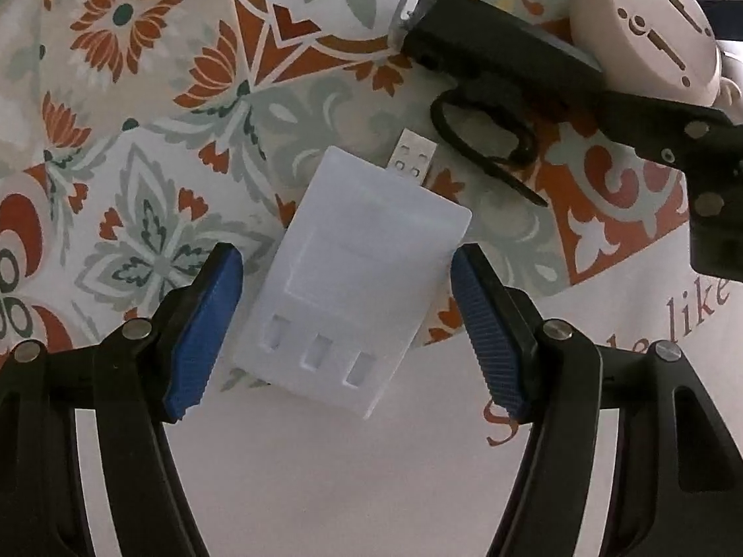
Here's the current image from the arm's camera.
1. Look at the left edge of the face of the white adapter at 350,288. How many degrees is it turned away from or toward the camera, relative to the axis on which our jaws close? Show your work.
Normal (right, down, forward): [0.10, 0.19, -0.98]
Line between the fingertips: [1.00, -0.01, 0.08]
Result: 1° toward.
